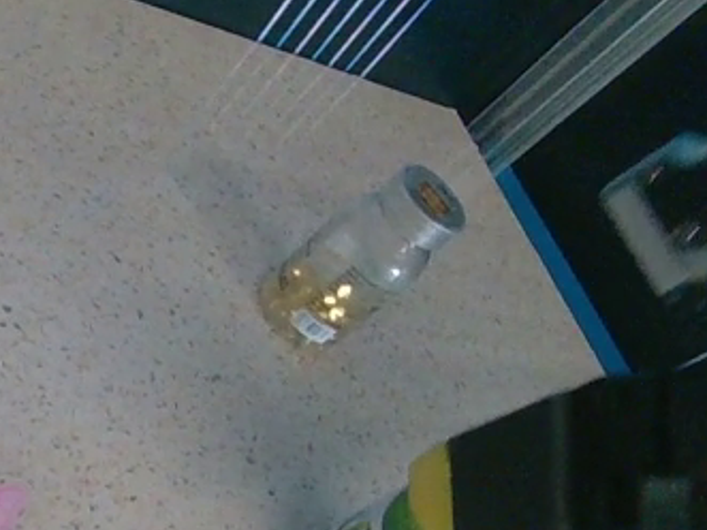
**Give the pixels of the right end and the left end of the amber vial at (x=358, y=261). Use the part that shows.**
(x=450, y=185) and (x=274, y=330)

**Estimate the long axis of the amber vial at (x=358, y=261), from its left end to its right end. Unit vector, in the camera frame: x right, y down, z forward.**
[0.72, -0.60, -0.35]

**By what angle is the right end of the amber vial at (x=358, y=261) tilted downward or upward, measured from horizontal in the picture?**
40° upward

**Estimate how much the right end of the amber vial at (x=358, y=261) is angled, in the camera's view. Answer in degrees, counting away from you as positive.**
-20

